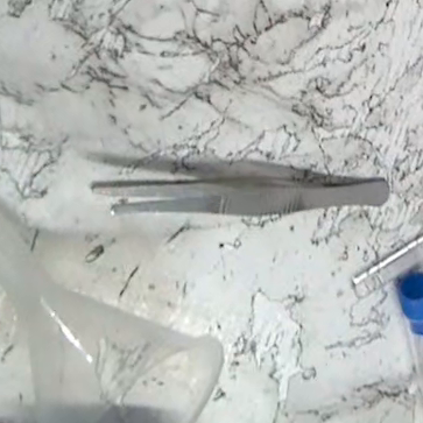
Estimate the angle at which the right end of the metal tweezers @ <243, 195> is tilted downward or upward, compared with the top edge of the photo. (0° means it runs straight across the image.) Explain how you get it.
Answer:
Ends: right <389, 191>; left <92, 199>
Result: 1° upward
